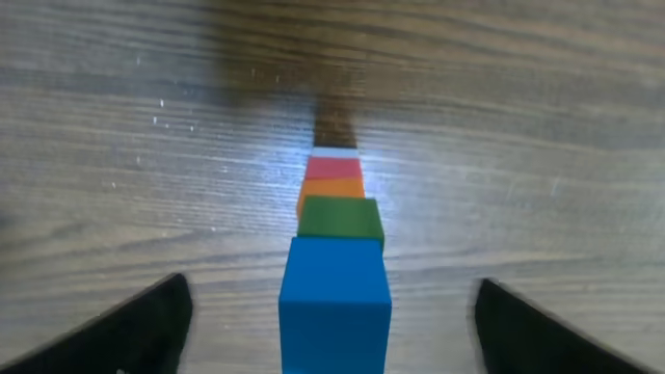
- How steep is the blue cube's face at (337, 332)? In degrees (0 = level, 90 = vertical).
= 3 deg
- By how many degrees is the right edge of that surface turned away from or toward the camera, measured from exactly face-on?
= 1 deg toward the camera
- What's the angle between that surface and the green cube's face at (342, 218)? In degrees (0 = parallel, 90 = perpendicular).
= 81 deg
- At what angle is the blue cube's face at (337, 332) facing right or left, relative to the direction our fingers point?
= 0 deg
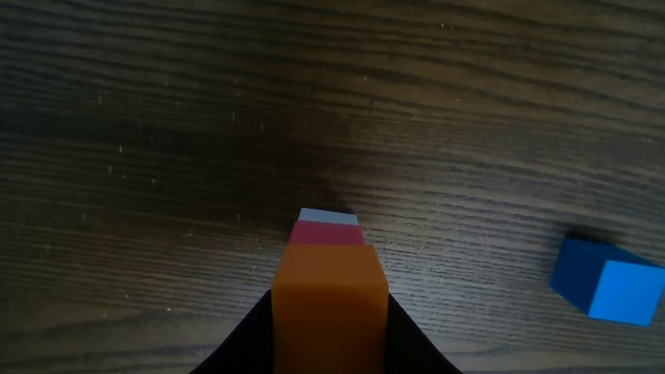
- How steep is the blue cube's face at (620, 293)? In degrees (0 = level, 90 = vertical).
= 2 deg
